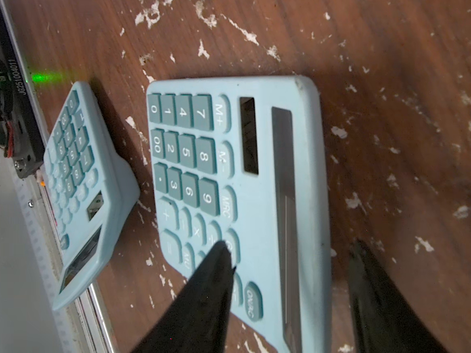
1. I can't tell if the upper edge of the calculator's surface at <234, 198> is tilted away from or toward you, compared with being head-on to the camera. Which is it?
Toward me.
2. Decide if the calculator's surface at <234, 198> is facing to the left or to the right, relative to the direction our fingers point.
To the left.
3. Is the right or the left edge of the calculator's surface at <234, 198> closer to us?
The right edge.
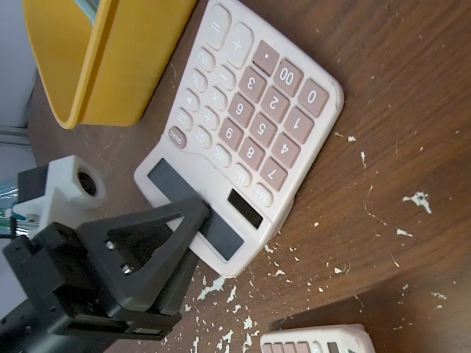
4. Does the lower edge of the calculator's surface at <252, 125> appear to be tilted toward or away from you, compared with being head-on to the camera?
Toward me.
